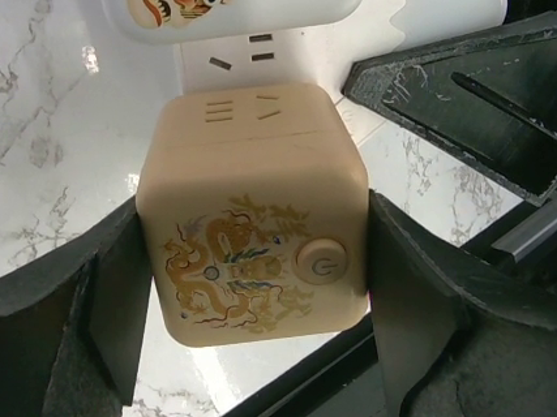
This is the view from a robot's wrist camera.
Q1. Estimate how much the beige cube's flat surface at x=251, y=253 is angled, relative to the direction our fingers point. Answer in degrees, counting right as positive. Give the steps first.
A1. Normal (right, down, forward): (0.09, 0.51, -0.86)
Fingers: (-0.02, -0.84, 0.53)
Result: 4

